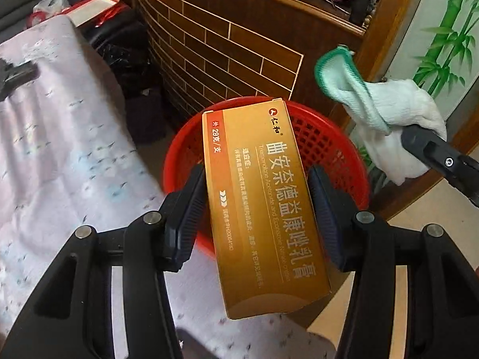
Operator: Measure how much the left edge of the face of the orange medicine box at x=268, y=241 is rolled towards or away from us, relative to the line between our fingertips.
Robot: Towards by 1 degree.
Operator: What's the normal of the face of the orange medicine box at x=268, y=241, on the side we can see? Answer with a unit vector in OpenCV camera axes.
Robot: [-0.05, -0.26, -0.97]
